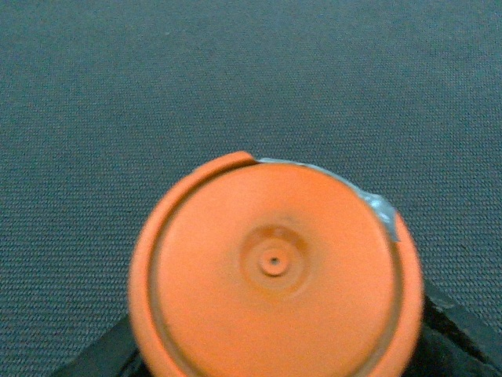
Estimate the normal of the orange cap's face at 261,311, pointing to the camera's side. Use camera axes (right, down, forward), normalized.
(0.00, -0.30, -0.95)

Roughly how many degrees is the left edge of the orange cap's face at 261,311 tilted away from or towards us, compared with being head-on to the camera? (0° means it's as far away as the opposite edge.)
Towards by 2 degrees

